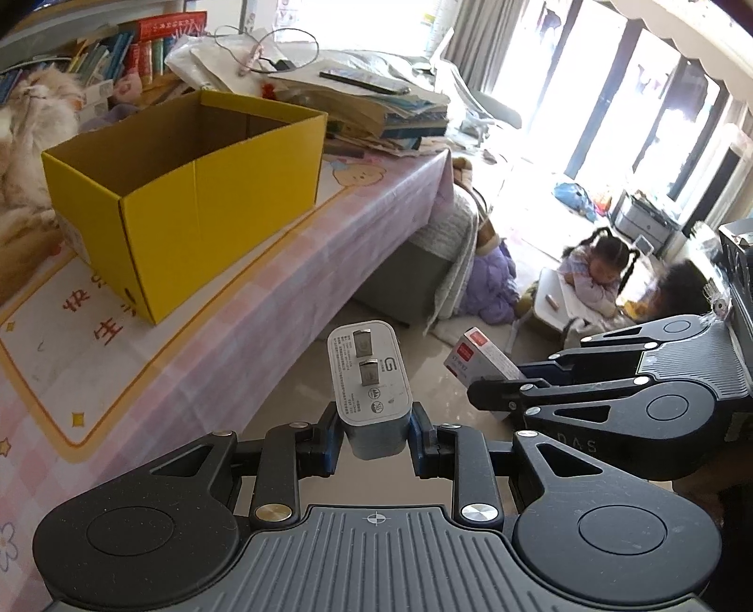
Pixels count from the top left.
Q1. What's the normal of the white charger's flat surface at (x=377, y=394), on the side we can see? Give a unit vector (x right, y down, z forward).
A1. x=-0.08, y=-0.59, z=-0.81

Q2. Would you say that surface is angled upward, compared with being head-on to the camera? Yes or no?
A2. yes

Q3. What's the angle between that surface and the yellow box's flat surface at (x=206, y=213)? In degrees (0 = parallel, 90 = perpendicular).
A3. 79 deg

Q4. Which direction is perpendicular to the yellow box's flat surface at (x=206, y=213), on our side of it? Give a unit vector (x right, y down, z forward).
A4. x=0.87, y=0.46, z=-0.18

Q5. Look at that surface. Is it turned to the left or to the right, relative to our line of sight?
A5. right

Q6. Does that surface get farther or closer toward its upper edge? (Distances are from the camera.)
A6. closer

